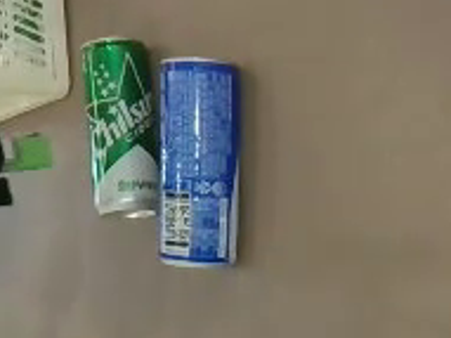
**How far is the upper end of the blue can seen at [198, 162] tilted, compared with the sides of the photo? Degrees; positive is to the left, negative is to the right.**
0

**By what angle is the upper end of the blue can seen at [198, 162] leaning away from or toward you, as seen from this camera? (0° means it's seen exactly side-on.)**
Away by 2°

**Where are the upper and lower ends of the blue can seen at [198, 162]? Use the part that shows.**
[196, 59] and [198, 265]

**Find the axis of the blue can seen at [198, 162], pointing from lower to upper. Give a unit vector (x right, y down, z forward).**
x=0.02, y=-1.00, z=0.03

